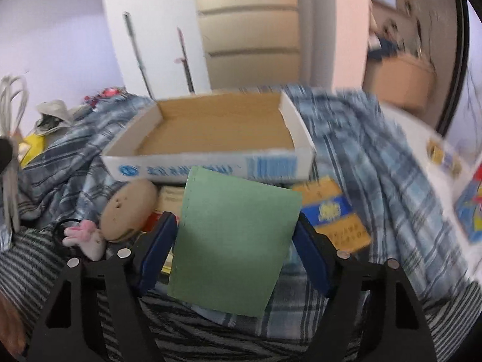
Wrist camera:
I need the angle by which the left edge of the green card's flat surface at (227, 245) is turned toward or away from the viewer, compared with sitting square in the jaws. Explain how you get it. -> Normal (right, down, forward): (-0.05, -0.03, -1.00)
Line between the fingertips: (1.00, 0.00, 0.05)
Result: Away from the viewer by 6°
